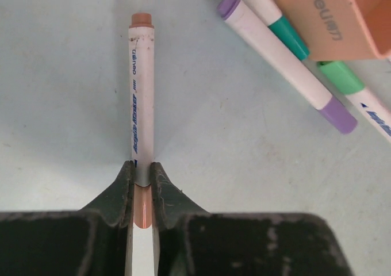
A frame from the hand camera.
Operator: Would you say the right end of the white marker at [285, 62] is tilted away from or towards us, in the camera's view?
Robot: Away from us.
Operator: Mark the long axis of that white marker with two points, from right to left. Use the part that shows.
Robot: [353, 130] and [222, 1]
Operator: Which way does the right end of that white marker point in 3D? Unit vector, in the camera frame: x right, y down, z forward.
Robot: [0.73, 0.52, 0.45]
